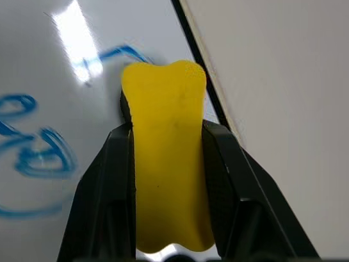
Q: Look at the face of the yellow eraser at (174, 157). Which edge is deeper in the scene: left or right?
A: the right edge
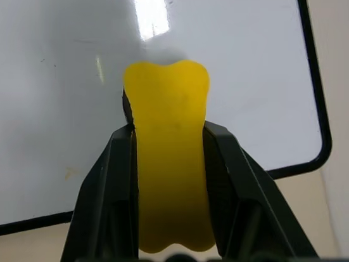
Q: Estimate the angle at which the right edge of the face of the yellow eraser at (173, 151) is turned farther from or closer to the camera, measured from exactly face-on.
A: 6 degrees farther from the camera
